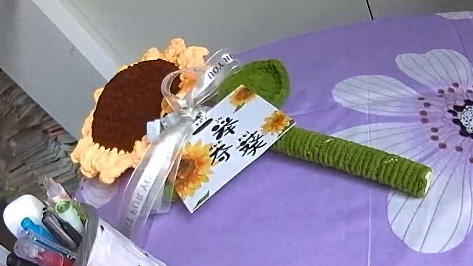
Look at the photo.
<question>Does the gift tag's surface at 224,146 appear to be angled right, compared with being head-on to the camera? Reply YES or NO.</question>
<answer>NO</answer>
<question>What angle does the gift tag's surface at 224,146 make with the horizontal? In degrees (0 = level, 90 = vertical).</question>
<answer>7 degrees</answer>
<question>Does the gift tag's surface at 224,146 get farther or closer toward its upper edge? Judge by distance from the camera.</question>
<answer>Farther</answer>
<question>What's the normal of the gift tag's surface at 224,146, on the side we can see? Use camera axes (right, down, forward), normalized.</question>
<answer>[-0.45, -0.61, -0.65]</answer>
